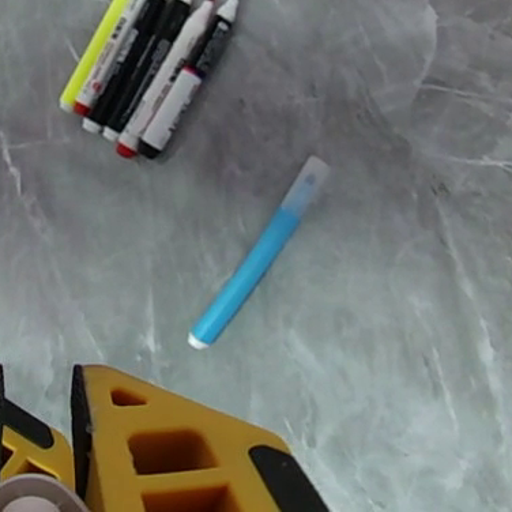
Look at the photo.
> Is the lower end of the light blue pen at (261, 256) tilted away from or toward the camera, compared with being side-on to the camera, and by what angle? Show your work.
Ends: lower (194, 347); upper (321, 160)
Axis, upper to lower (right, down, forward): [-0.56, 0.82, 0.10]
Result: away from the camera by 6 degrees
